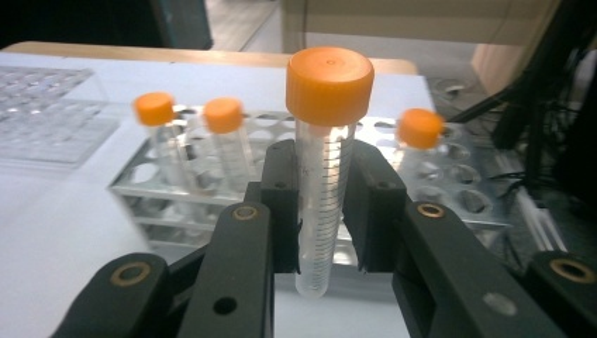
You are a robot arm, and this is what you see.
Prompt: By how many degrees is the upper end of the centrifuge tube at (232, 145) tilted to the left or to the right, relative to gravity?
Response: To the left by 3°.

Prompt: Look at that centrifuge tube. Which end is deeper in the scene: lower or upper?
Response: The lower end.

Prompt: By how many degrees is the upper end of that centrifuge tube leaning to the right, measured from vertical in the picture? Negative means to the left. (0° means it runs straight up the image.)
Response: -16

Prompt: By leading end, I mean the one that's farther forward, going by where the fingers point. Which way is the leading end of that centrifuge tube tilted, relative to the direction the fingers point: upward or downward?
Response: Downward.

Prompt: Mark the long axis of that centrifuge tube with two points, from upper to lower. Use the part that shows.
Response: (218, 97) and (245, 191)

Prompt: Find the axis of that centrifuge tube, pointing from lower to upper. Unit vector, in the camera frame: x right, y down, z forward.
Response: [-0.06, -0.71, -0.70]

